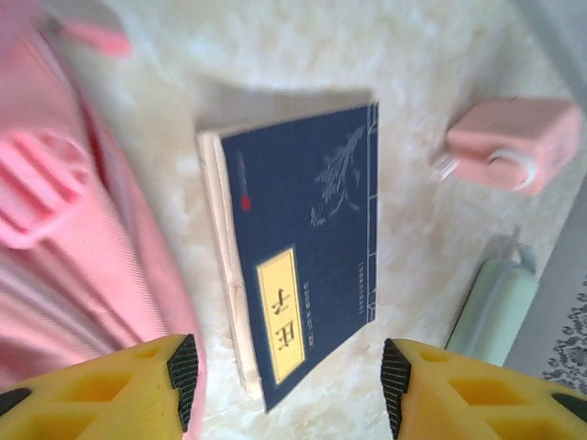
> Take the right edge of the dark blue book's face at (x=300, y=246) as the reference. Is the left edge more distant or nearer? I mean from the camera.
Nearer.
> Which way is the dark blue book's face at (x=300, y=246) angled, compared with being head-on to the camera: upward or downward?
Down.
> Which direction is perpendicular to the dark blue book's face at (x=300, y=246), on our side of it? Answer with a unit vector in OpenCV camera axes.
x=0.68, y=0.24, z=-0.69
